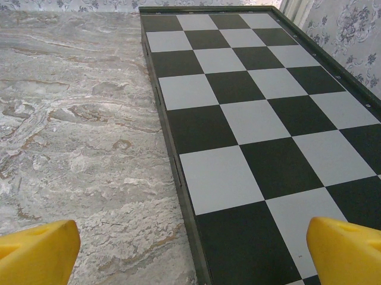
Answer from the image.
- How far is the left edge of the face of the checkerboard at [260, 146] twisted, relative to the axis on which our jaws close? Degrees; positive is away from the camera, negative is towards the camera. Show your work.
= Normal (right, down, forward): x=0.08, y=-0.63, z=-0.77
Line between the fingertips: x=1.00, y=-0.02, z=-0.01
Result: -6
